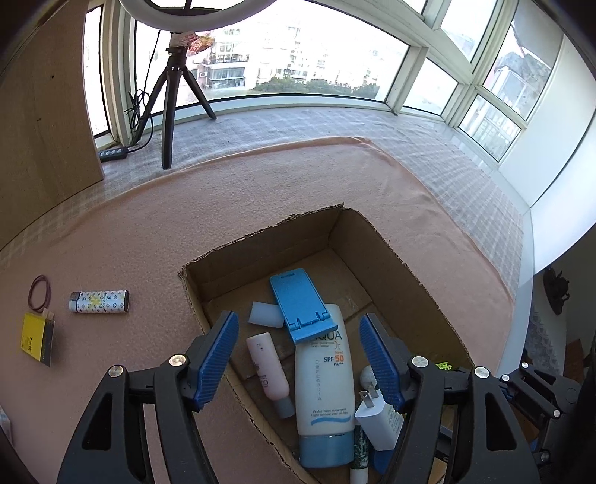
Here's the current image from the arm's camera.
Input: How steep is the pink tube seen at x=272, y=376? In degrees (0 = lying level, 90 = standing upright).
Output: 12°
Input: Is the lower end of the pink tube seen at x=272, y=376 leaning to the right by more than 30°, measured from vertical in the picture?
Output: no
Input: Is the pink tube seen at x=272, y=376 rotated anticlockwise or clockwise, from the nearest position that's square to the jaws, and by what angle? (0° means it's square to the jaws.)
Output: 21° anticlockwise
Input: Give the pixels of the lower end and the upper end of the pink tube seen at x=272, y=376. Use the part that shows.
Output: x=287, y=418 and x=258, y=334
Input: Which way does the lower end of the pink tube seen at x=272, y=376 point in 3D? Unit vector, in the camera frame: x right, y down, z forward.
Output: [0.30, 0.90, -0.32]
